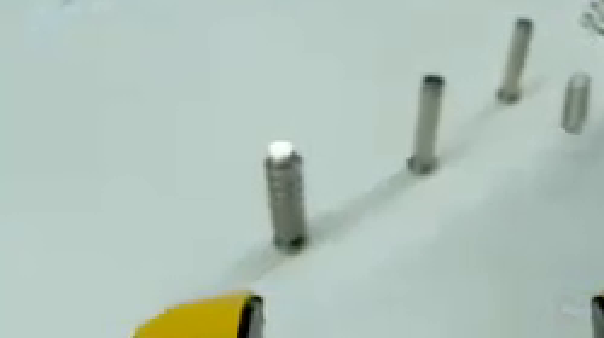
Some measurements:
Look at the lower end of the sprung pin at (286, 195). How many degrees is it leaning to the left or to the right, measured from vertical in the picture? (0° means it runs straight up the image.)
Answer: 5° right
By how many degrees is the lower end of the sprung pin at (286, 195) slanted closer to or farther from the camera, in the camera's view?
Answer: 46° farther
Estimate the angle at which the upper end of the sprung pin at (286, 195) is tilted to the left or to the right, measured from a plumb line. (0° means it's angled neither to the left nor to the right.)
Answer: 1° right
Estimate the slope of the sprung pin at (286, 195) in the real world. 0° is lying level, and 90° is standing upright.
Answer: 88°
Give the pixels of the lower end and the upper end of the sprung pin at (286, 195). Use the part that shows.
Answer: (291, 250) and (281, 141)
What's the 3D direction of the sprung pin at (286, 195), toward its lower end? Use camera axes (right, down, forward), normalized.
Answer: x=0.03, y=0.73, z=0.68
